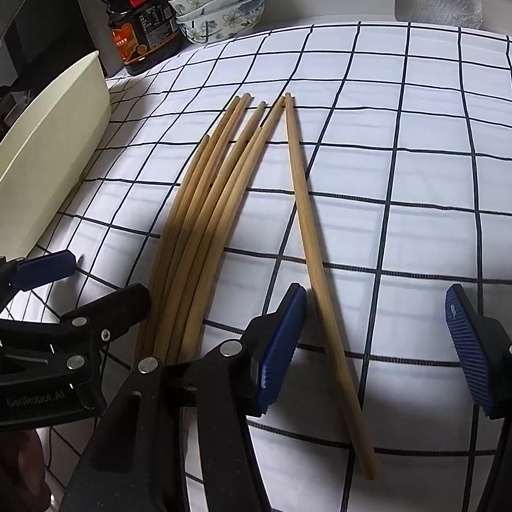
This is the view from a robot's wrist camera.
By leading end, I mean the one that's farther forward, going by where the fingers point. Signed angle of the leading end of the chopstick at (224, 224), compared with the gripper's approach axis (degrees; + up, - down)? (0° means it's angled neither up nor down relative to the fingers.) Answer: 43
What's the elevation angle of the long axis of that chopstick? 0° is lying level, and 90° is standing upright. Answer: 1 deg
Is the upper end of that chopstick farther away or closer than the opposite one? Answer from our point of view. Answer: farther away
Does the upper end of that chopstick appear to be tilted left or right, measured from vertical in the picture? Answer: right
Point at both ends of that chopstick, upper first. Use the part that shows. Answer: (284, 92) and (186, 362)
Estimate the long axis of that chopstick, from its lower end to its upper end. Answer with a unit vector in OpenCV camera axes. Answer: [0.26, -0.89, 0.38]
